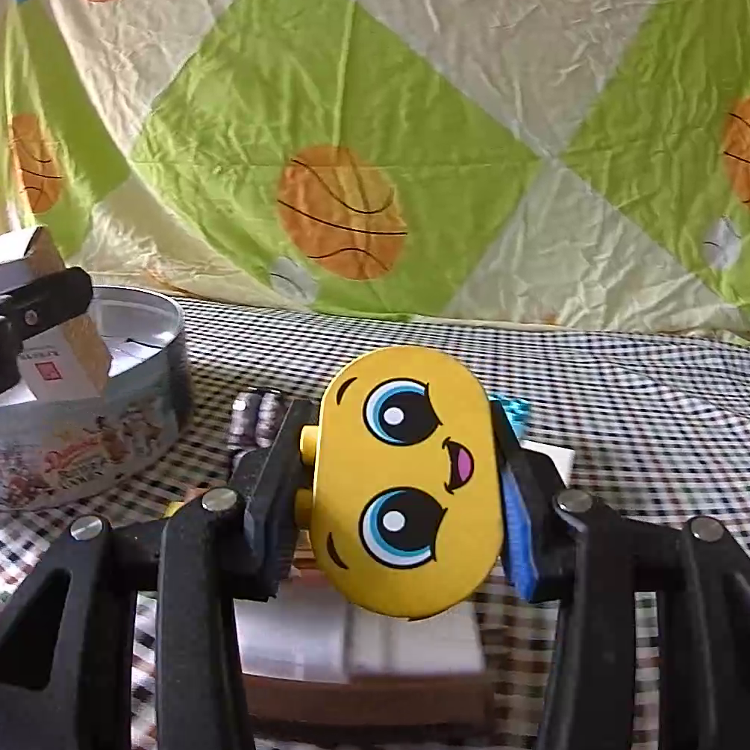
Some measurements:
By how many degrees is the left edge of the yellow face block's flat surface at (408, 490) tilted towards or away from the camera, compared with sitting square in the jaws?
1° away from the camera.
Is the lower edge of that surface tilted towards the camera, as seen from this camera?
Yep.
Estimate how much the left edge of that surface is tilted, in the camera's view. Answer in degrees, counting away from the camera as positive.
0
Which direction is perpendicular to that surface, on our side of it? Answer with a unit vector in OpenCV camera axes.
(-0.05, -0.54, -0.84)
